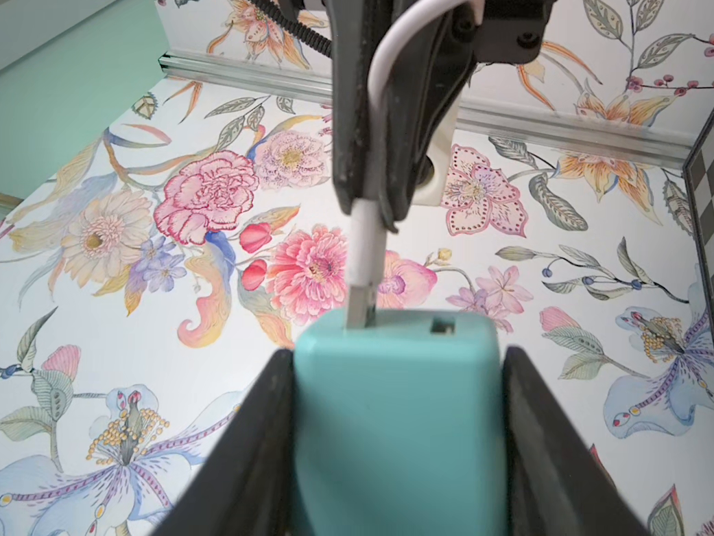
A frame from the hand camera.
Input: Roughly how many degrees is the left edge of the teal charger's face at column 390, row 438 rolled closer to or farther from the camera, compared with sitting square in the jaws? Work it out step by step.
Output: Normal (right, down, forward): [-0.22, 0.25, -0.94]
Line between the fingertips: [1.00, 0.01, -0.10]
Result: Farther by 7 degrees
